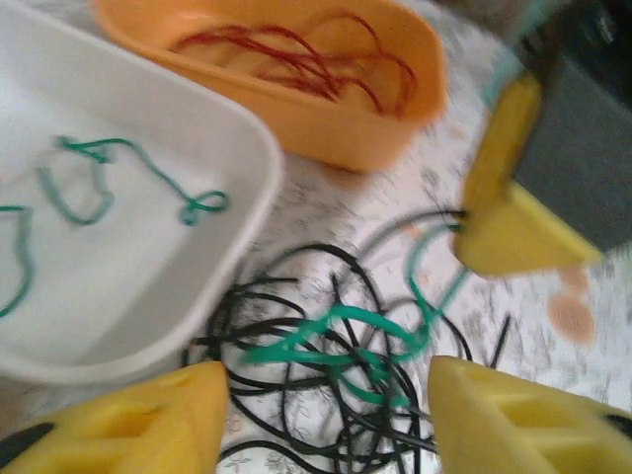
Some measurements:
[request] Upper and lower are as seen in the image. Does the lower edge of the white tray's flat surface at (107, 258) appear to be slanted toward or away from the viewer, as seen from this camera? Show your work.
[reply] Normal (right, down, forward): x=0.25, y=-0.50, z=-0.83
Result: Toward
